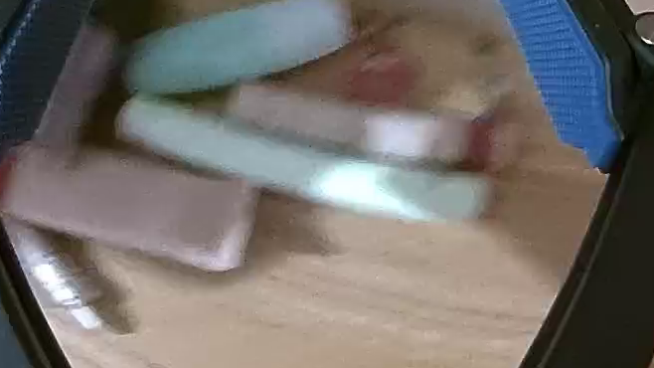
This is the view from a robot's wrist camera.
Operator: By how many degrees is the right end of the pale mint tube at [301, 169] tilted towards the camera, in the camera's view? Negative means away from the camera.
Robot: 4
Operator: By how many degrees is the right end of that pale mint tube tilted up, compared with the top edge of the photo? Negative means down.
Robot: -15
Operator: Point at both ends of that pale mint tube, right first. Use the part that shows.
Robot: [486, 206] and [121, 108]
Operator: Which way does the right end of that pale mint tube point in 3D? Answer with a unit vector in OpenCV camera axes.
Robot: x=0.96, y=0.28, z=-0.02
